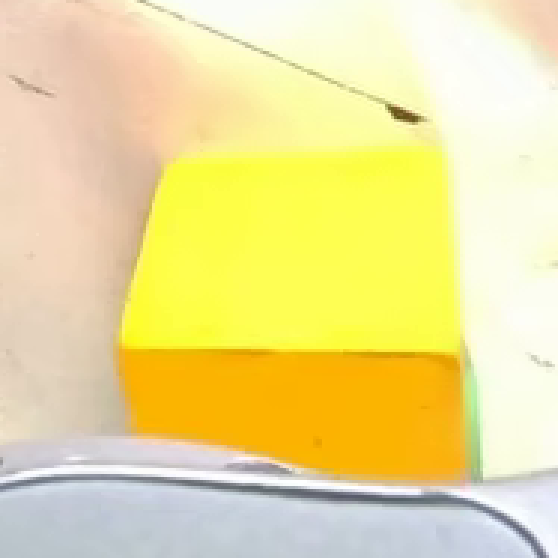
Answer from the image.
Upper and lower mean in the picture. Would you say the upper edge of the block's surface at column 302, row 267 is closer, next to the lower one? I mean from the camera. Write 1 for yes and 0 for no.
0

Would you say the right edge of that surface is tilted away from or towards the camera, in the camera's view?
towards the camera

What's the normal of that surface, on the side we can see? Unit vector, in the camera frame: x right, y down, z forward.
x=-0.13, y=-0.75, z=-0.65

